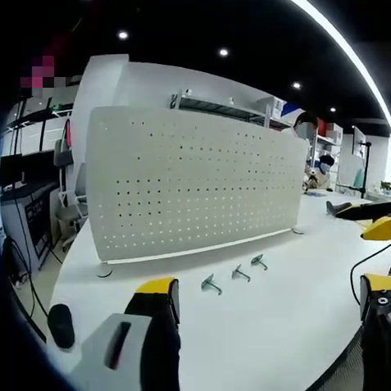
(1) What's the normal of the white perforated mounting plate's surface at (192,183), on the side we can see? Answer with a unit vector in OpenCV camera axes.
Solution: [0.31, 0.22, -0.93]
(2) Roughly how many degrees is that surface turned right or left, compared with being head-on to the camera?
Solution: 17 deg right
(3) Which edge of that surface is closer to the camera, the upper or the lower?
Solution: upper
